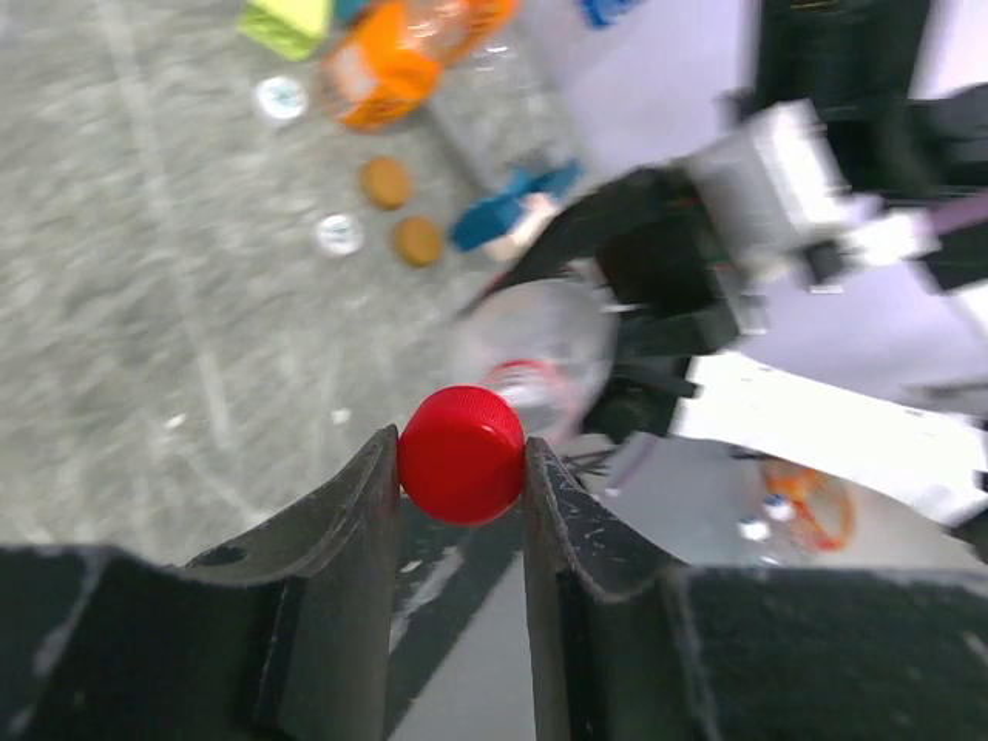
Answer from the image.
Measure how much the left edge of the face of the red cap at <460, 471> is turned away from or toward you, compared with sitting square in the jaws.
away from me by 3°
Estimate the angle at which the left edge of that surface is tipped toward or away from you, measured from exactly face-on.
away from me by 8°
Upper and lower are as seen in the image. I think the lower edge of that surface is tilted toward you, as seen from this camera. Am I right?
no
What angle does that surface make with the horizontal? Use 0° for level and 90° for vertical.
56°
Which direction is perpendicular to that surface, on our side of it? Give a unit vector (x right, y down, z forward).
(-0.06, 0.39, -0.92)
